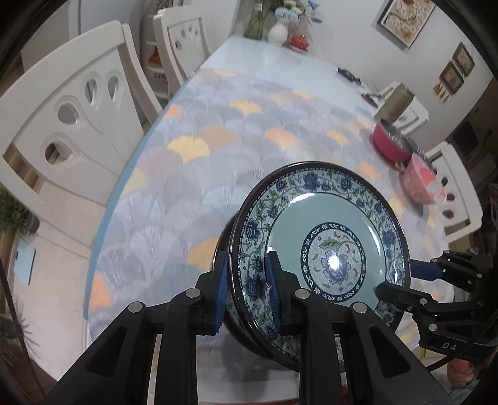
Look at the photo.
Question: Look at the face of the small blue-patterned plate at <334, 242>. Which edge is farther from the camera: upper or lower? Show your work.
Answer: Normal (right, down, forward): x=0.18, y=-0.44, z=-0.88
Result: The upper edge

